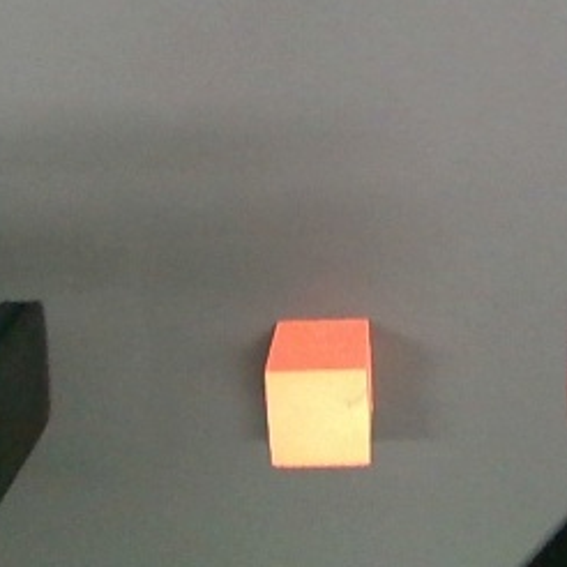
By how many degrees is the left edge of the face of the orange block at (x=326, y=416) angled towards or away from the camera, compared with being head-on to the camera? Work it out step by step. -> Normal (right, down, forward): [0.00, 0.44, -0.90]
Result: 3 degrees towards the camera
